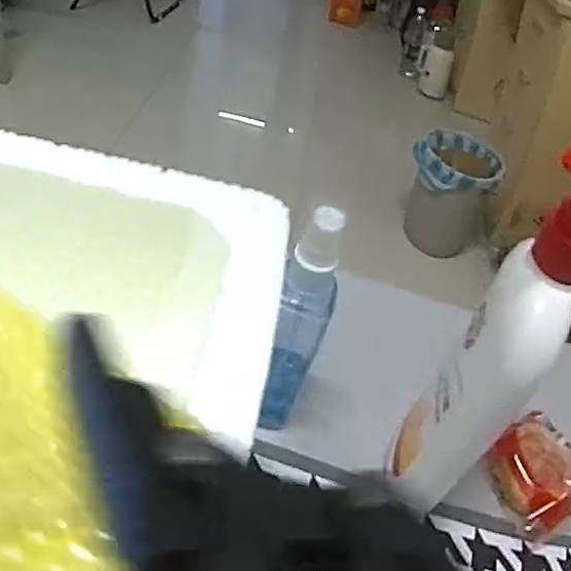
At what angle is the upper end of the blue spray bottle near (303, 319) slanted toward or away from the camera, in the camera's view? 37 degrees toward
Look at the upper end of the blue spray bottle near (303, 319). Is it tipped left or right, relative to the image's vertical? right
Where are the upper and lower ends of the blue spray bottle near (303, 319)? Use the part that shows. (331, 205) and (267, 431)
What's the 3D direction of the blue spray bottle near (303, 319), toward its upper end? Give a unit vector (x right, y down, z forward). x=0.18, y=-0.82, z=-0.55
